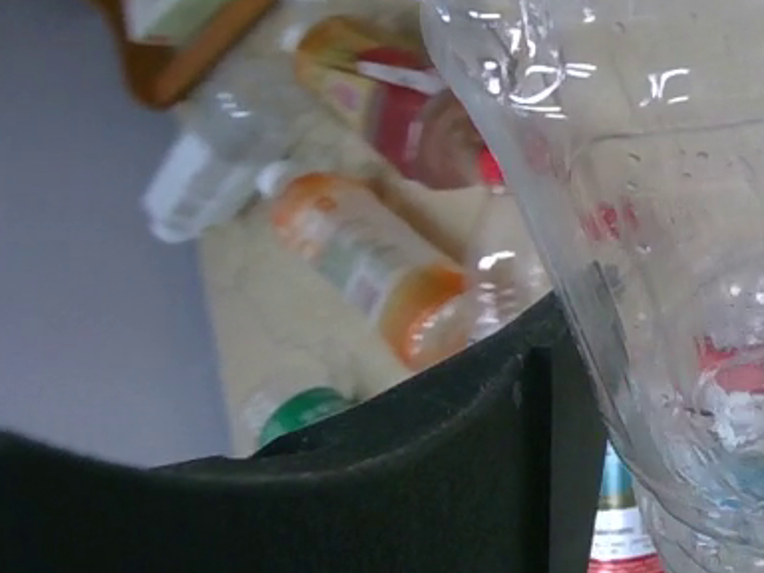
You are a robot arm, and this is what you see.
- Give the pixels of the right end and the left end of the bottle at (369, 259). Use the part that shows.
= (464, 344) and (268, 166)
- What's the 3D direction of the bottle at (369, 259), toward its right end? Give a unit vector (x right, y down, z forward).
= x=0.50, y=0.51, z=-0.70
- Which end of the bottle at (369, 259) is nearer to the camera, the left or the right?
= Right
